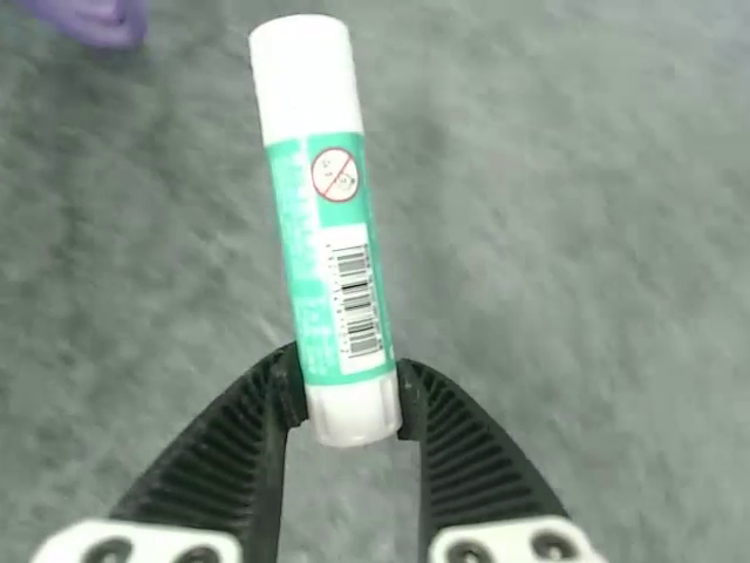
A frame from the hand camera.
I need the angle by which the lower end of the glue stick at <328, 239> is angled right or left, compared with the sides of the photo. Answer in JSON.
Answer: {"direction": "right", "degrees": 9}
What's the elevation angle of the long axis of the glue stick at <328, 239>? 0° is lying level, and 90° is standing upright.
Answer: 6 deg
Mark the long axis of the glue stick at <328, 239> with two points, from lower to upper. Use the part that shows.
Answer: <361, 445> and <291, 15>
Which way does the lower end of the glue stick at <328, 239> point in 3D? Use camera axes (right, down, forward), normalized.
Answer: [0.15, 0.98, 0.10]
